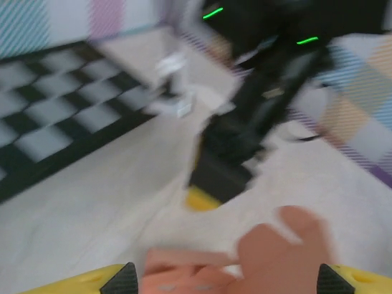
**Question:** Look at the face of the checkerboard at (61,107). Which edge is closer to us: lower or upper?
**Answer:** Lower.

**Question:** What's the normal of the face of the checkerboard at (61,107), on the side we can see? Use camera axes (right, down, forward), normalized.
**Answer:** x=0.29, y=-0.66, z=-0.69

